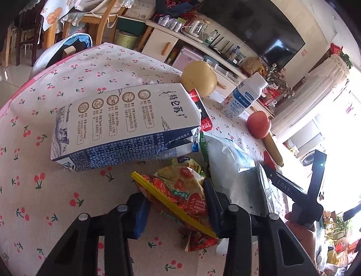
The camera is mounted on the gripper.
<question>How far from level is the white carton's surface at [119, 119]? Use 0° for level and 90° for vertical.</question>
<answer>20°</answer>
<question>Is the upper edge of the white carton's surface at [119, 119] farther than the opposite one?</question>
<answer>yes</answer>
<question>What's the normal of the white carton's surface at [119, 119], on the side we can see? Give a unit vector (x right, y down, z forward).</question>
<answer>x=0.21, y=-0.46, z=-0.86</answer>
